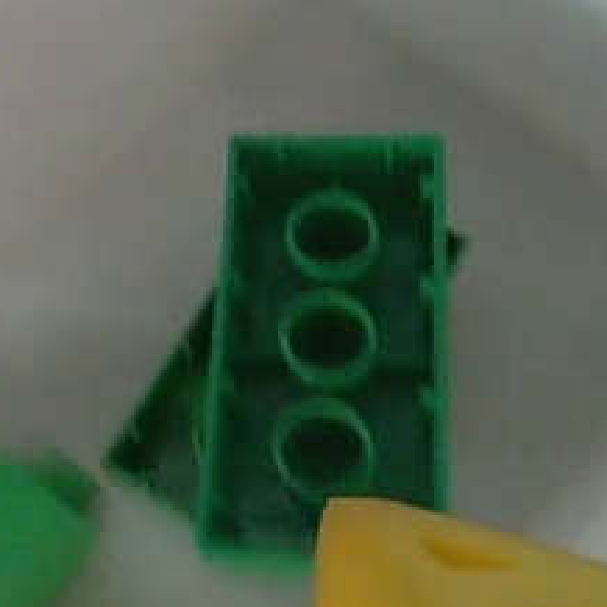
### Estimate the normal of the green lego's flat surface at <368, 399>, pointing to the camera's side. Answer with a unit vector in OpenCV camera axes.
(-0.11, -0.35, -0.93)

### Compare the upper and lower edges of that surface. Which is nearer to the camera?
The lower edge.

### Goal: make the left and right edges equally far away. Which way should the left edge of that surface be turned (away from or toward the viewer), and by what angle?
Turn it 3 deg toward the viewer.

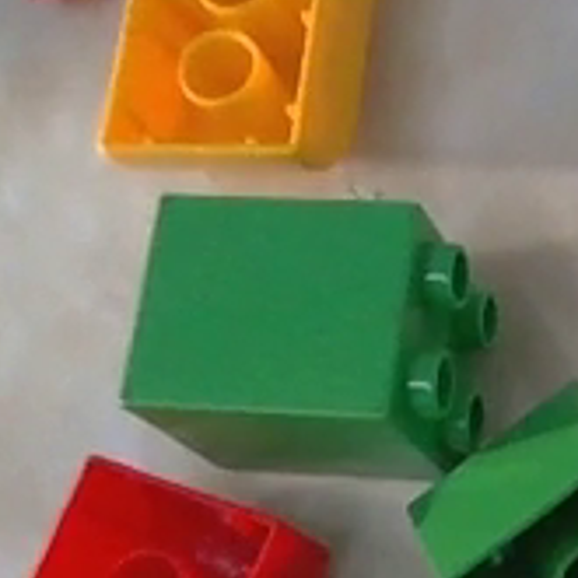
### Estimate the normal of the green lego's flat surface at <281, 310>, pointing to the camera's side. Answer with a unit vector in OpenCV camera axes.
(-0.38, -0.39, -0.84)

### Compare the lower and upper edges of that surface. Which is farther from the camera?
The upper edge.

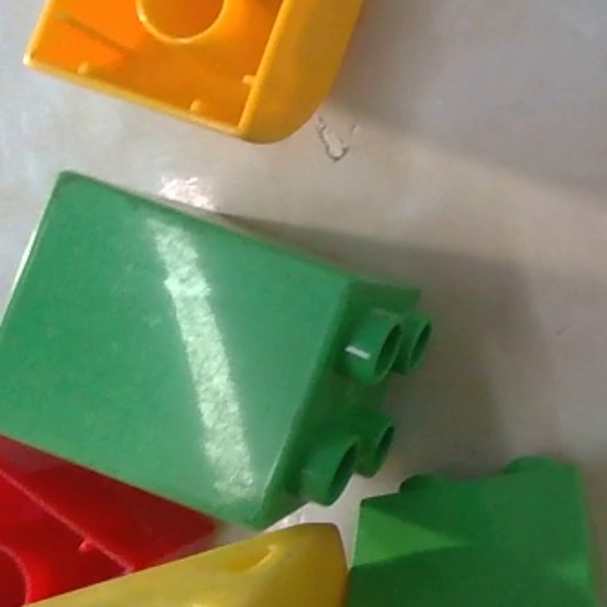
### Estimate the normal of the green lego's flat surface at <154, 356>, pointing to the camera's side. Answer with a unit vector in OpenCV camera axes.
(-0.39, -0.04, -0.92)

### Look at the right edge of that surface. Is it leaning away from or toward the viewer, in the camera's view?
Toward the viewer.

